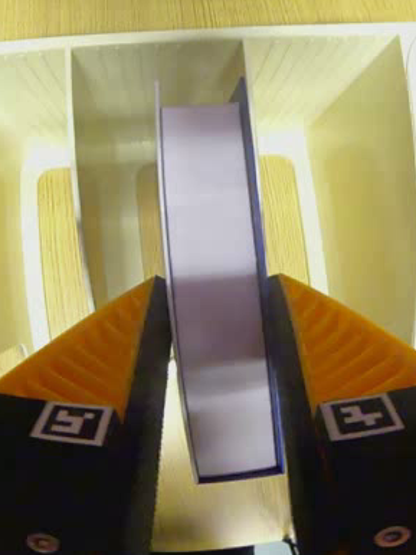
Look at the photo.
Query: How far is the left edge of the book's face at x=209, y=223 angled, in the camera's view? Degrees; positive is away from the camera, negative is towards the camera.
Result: -7
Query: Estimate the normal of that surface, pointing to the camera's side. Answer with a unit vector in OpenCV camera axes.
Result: [0.11, 0.11, -0.99]
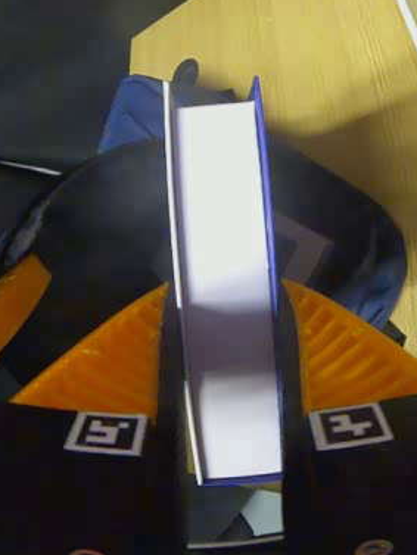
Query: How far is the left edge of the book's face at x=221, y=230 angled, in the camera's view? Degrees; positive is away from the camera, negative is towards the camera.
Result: 4
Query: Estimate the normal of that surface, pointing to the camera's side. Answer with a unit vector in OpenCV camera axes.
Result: [-0.09, 0.09, -0.99]
